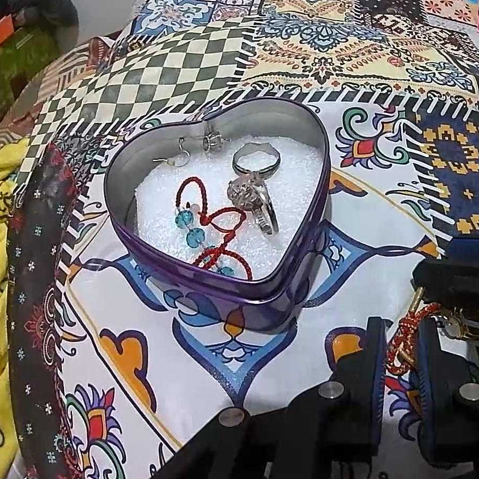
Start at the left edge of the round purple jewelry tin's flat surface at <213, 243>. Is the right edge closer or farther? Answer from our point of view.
closer
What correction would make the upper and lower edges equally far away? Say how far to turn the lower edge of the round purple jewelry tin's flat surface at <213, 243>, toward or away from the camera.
turn it 40 deg away from the camera
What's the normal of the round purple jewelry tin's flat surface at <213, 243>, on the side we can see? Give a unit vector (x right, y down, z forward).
x=-0.20, y=-0.63, z=-0.75
